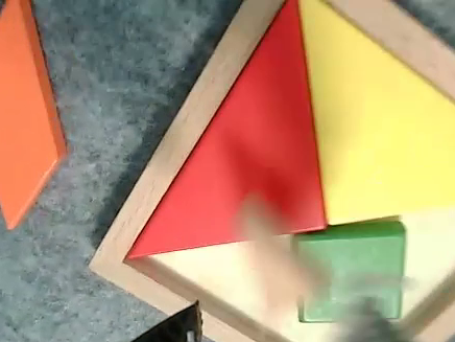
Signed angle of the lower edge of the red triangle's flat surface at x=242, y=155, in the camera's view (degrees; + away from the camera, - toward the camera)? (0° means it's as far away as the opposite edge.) 14
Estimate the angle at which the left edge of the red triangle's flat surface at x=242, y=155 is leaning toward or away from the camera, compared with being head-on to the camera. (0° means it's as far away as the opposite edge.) away from the camera by 2°
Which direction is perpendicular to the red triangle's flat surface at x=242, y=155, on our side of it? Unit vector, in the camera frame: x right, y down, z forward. (-0.06, 0.27, -0.96)
